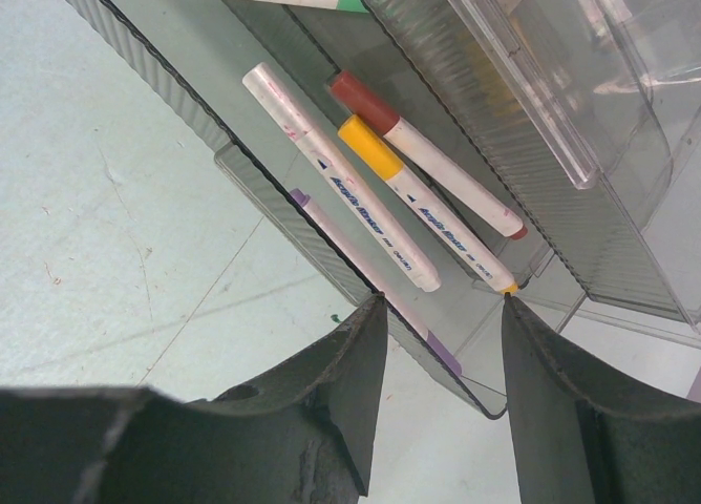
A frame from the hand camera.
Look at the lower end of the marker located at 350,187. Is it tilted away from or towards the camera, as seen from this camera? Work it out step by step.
Ends: lower 435,289; upper 252,69
Axis, upper to lower (right, down, forward): [0.63, 0.71, 0.31]
Result: Away.
